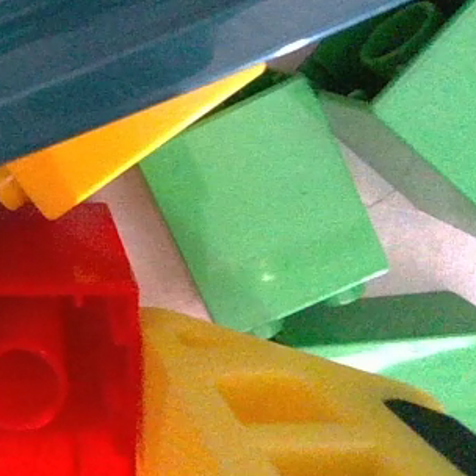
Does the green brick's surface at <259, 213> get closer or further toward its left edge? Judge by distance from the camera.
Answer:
closer
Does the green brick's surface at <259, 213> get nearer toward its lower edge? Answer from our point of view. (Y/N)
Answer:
N
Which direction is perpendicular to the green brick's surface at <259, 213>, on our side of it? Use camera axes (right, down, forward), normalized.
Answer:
x=0.28, y=0.37, z=-0.89
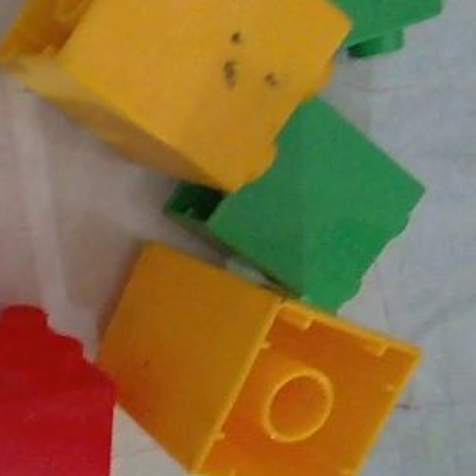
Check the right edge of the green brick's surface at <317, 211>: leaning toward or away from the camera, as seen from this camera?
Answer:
away
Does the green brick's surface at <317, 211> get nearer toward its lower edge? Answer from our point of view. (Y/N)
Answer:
N
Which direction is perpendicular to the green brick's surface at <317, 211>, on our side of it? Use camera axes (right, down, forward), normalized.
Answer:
x=0.57, y=0.26, z=-0.78
